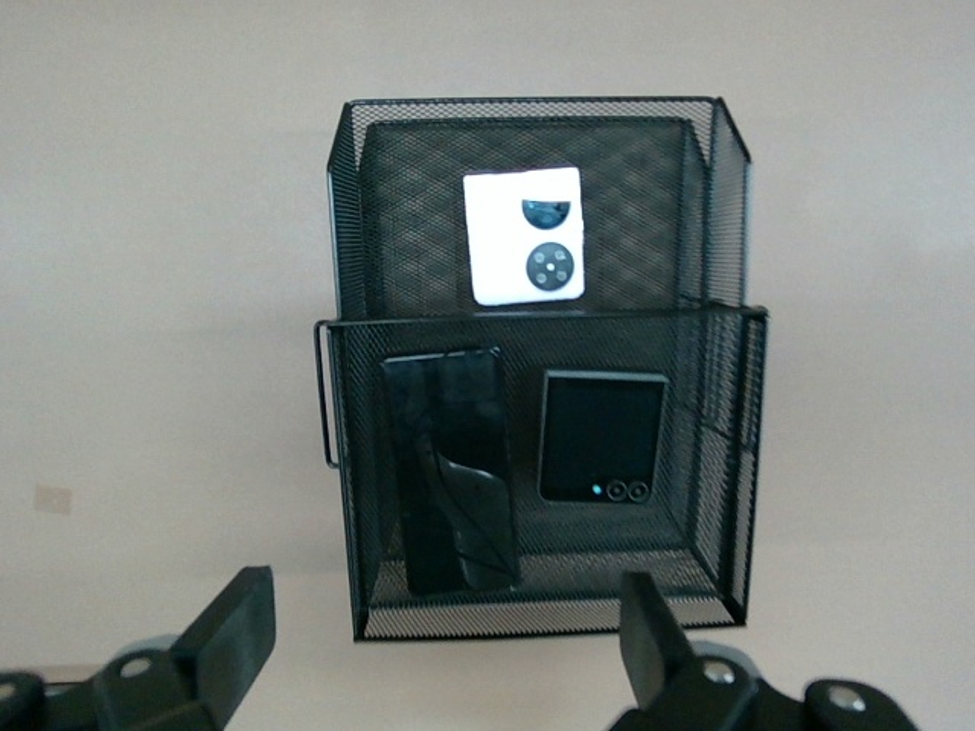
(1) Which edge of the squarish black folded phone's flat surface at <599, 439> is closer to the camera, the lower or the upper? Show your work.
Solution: Normal (right, down, forward): (0.01, 0.19, -0.98)
Result: Upper
